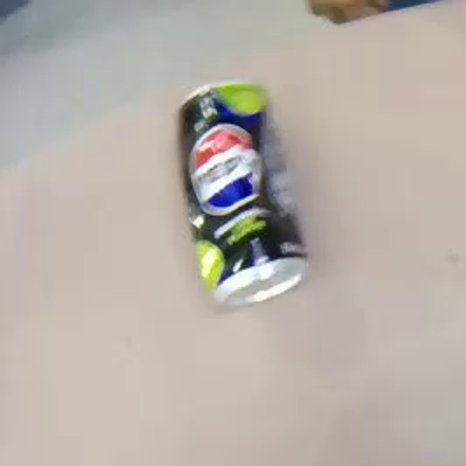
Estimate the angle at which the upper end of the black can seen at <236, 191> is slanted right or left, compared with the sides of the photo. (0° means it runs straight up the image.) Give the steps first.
Ends: upper <214, 83>; lower <263, 299>
Result: left by 13°

